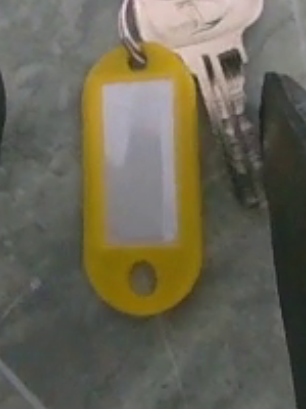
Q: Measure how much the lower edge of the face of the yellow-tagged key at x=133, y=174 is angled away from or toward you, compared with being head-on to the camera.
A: toward me by 6 degrees
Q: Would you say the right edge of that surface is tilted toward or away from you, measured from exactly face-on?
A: toward me
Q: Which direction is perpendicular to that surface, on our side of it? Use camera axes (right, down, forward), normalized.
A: [-0.12, -0.06, -0.99]
